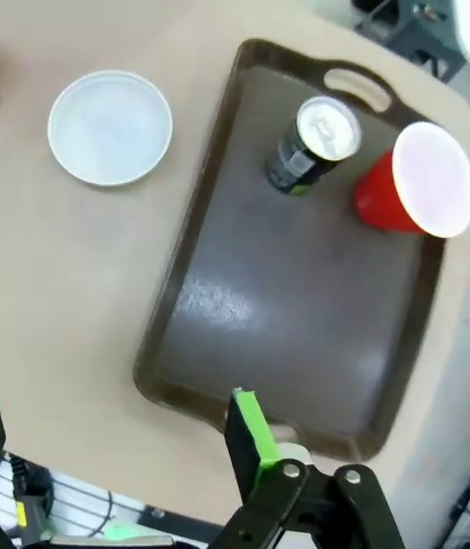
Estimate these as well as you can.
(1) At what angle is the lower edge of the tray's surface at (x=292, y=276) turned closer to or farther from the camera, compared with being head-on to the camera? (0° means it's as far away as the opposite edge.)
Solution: closer to the camera by 1 deg
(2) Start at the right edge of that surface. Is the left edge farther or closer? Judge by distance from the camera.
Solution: closer
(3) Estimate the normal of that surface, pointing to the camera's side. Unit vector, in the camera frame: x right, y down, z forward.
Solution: (0.20, -0.02, -0.98)
